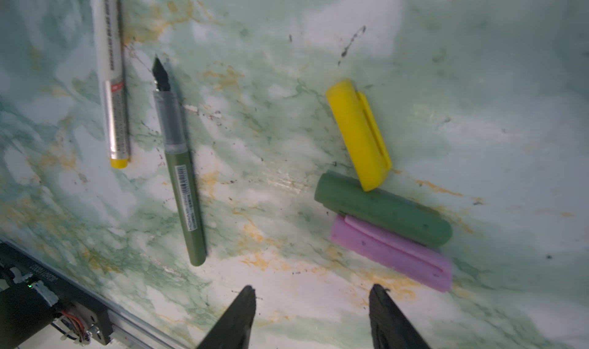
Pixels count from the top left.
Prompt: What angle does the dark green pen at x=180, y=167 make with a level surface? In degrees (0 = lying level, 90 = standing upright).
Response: 0 degrees

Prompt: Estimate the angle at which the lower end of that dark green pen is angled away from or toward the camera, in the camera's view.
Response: away from the camera by 21 degrees

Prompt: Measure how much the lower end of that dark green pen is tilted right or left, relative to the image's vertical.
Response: right by 12 degrees

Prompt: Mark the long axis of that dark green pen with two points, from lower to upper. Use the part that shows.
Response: x=200, y=264 and x=157, y=56

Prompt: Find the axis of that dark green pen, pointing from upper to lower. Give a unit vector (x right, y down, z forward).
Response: [-0.01, 0.93, 0.37]

